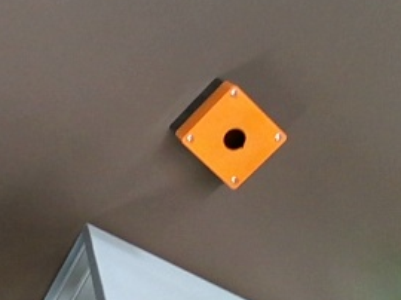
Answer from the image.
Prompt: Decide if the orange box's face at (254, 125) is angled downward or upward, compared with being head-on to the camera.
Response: down

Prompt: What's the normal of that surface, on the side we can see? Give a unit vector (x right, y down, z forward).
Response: [0.24, 0.23, -0.94]

